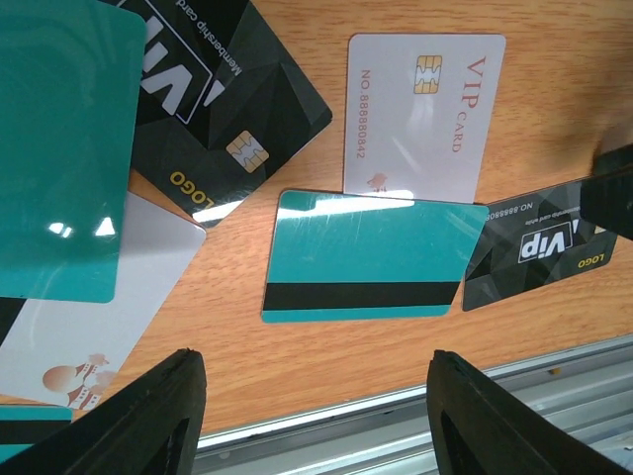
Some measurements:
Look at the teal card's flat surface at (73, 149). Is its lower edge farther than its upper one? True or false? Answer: True.
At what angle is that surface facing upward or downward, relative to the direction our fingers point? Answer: 2° downward.
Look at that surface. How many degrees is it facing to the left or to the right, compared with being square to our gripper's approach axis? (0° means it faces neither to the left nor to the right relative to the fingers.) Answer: 18° to the right.
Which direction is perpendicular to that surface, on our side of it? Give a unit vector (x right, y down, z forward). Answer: x=0.30, y=0.46, z=-0.84
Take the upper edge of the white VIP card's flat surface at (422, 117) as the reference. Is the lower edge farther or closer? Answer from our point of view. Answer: Farther.
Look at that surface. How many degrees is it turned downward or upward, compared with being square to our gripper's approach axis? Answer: 2° downward.
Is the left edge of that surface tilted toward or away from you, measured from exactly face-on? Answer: Toward me.
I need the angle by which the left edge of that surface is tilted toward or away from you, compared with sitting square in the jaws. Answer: 18° toward me.
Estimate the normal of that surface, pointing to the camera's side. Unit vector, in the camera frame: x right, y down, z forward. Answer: x=0.29, y=0.46, z=-0.84
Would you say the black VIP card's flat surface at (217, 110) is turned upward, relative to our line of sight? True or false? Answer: False.
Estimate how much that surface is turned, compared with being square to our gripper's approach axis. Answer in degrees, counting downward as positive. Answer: 2
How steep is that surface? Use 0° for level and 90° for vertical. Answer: 0°.
